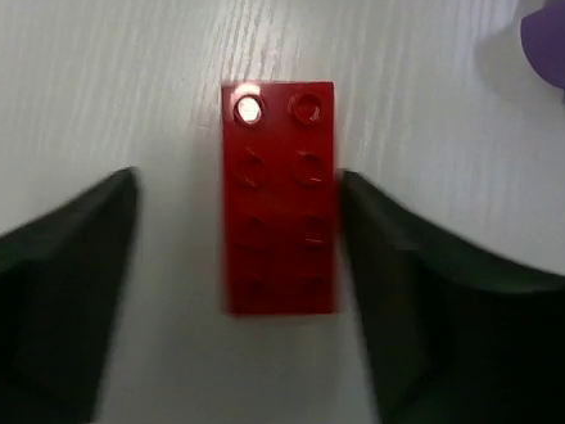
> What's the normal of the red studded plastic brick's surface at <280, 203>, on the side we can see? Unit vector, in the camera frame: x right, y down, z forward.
x=0.05, y=0.13, z=-0.99
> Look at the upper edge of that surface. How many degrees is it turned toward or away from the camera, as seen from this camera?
Toward by 7 deg
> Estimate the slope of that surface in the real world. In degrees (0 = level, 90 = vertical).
3 deg
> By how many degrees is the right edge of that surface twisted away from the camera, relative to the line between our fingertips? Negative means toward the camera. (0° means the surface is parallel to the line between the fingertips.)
0
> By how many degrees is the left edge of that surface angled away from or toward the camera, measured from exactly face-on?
Toward by 3 deg
